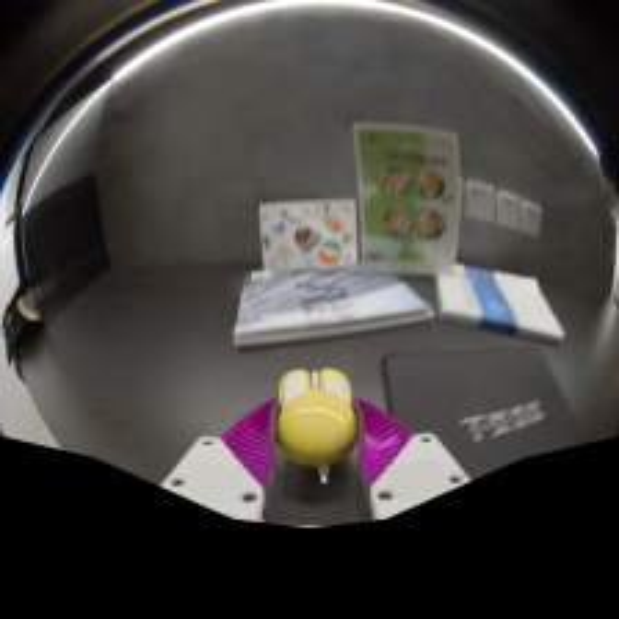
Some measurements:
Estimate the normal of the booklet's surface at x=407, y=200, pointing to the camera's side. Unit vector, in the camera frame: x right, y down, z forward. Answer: (-0.17, 0.52, -0.83)
